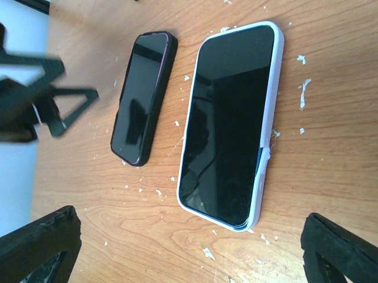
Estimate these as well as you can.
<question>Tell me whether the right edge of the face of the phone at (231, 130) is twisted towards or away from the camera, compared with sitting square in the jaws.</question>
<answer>towards the camera</answer>
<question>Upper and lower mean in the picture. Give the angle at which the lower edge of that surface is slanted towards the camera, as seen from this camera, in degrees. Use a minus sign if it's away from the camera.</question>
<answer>9</answer>
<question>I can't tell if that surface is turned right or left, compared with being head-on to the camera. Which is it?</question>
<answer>left</answer>
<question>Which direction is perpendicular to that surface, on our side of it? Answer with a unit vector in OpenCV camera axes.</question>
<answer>x=-0.69, y=-0.09, z=-0.72</answer>
